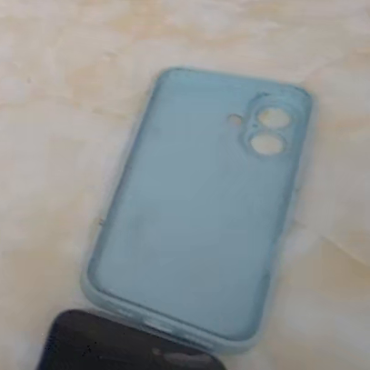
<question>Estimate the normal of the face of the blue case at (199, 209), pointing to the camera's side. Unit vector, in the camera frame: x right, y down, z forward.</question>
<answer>(0.18, -0.60, -0.78)</answer>
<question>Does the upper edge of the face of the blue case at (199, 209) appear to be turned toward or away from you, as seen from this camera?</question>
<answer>Away</answer>
